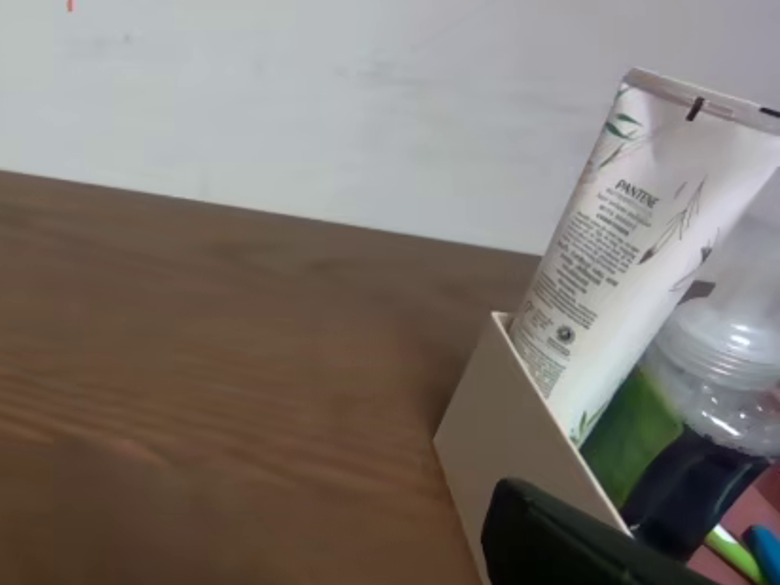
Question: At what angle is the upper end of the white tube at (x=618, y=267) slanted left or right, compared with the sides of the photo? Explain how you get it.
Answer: Ends: upper (x=722, y=83); lower (x=531, y=423)
Result: right by 29°

